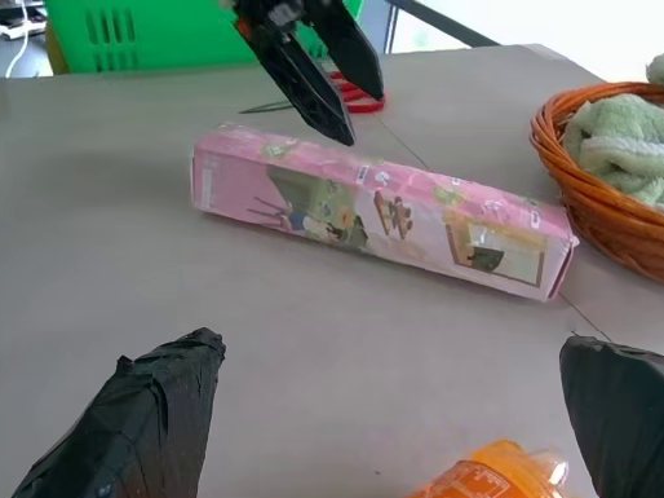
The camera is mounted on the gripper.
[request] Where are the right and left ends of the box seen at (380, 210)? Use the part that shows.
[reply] (571, 261) and (192, 163)
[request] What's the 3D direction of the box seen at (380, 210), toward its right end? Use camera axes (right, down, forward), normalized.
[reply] [0.95, 0.26, -0.17]
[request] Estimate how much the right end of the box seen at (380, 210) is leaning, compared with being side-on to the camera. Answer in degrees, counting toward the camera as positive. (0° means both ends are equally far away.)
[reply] 7
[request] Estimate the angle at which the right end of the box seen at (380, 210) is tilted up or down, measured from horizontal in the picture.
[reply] 14 deg down.
